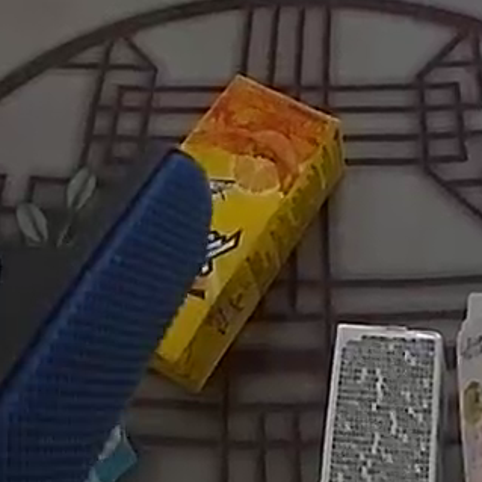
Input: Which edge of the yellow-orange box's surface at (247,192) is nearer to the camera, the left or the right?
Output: the right edge
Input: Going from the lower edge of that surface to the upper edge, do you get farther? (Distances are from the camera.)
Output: yes
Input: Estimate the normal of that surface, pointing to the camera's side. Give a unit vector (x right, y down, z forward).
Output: x=-0.15, y=-0.51, z=-0.85
